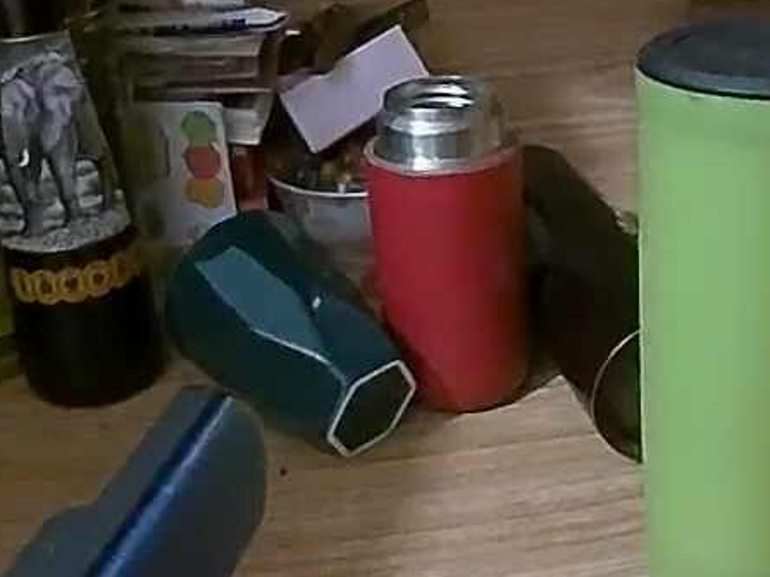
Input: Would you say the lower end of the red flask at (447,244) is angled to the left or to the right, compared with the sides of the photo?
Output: right
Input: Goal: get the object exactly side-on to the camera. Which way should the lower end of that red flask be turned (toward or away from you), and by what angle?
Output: turn it toward me by 22°
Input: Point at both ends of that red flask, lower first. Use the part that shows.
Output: (476,409) and (423,78)
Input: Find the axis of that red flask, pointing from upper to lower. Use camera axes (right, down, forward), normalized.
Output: (0.17, 0.90, 0.39)
